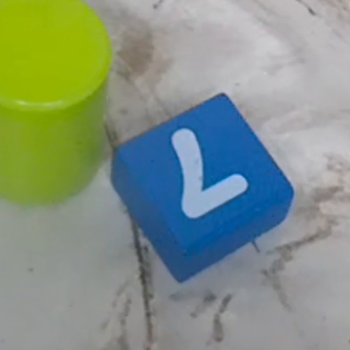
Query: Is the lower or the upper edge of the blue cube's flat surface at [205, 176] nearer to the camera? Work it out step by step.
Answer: Normal (right, down, forward): x=0.11, y=-0.48, z=-0.87
Result: The lower edge.
